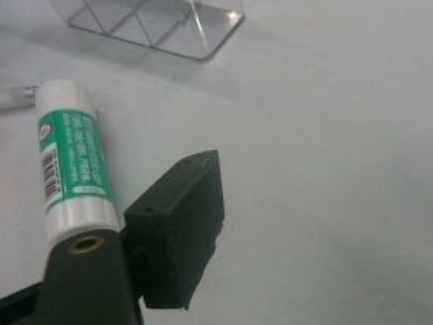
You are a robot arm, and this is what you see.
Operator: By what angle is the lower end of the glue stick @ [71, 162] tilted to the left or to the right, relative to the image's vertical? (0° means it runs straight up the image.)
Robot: To the right by 8°.
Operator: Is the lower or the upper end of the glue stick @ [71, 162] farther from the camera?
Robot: The upper end.
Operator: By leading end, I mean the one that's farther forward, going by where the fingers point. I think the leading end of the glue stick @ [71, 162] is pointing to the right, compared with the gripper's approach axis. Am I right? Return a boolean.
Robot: False
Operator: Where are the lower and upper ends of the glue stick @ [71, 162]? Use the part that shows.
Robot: [82, 240] and [60, 79]
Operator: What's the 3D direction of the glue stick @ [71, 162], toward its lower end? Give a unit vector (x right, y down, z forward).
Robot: [0.30, 0.74, -0.61]
